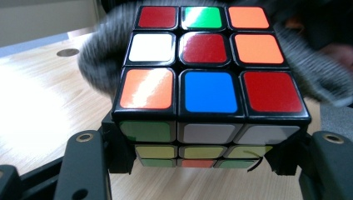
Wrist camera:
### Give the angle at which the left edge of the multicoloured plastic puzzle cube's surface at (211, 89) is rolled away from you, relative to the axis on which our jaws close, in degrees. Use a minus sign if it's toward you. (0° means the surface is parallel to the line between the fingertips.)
1

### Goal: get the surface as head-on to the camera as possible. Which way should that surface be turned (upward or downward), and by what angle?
turn it 32° down

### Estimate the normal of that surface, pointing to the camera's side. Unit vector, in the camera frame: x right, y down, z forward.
(-0.01, -0.47, -0.88)

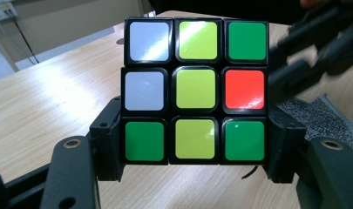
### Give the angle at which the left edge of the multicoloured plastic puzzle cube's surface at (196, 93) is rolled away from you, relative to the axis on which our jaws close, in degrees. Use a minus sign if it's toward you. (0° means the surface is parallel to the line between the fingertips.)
1

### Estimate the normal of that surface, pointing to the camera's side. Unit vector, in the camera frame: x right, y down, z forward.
(0.03, -0.04, -1.00)

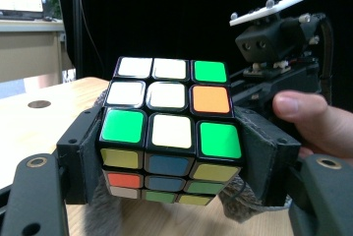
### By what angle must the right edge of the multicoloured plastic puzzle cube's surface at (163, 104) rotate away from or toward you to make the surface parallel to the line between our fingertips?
0°

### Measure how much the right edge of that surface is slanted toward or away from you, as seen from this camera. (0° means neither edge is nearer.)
6° away

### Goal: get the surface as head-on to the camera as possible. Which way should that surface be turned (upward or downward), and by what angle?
turn it 40° down

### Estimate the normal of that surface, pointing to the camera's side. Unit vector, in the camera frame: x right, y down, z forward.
(0.13, -0.60, -0.79)

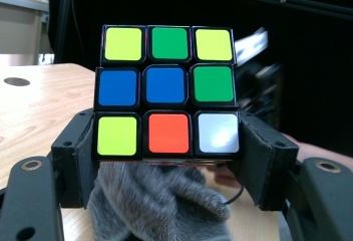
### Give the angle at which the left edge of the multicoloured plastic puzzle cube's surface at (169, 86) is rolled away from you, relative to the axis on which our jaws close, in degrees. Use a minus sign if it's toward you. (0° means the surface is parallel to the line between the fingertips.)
3

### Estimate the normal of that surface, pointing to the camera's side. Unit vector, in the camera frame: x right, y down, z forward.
(0.11, -0.25, -0.96)

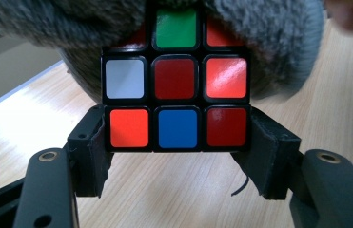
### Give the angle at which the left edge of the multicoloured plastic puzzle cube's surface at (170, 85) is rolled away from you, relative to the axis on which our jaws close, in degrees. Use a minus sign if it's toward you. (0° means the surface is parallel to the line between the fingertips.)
3

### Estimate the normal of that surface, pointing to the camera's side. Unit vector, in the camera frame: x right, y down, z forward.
(0.07, 0.15, -0.99)

